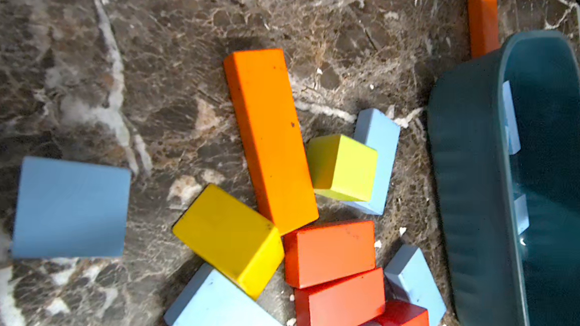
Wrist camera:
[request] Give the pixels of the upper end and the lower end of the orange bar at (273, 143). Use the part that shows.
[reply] (252, 48) and (293, 232)
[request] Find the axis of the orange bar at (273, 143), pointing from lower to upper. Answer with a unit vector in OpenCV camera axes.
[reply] [-0.22, -0.97, -0.06]
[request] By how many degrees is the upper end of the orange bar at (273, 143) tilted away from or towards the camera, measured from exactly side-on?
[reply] 0 degrees
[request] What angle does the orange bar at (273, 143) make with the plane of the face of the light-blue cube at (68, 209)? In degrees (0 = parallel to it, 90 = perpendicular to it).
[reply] 0 degrees
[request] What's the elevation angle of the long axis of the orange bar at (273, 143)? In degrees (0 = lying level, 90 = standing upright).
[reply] 0 degrees
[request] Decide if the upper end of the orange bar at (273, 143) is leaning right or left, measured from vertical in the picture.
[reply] left
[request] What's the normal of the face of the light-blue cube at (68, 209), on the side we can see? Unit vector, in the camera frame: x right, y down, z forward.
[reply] [0.52, -0.06, -0.85]
